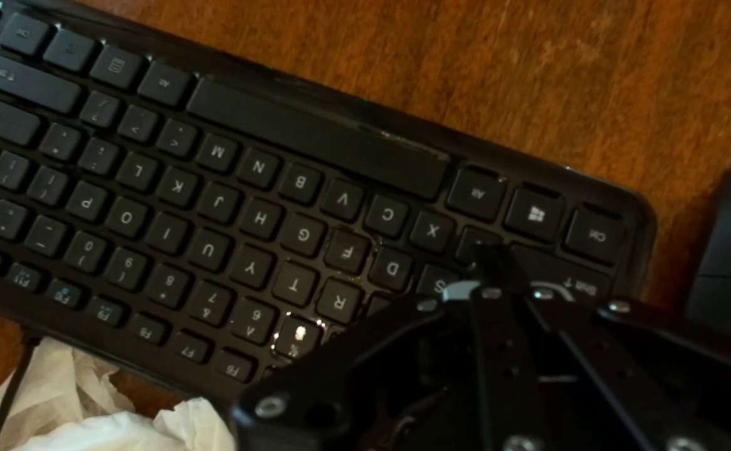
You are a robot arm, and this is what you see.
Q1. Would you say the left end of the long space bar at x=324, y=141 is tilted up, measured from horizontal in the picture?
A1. Yes.

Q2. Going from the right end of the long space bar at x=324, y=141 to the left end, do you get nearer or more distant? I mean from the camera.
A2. More distant.

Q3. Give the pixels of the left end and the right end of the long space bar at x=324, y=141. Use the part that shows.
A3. x=191, y=93 and x=441, y=184

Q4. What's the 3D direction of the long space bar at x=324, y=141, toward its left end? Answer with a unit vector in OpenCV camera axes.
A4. (-0.92, -0.35, 0.19)

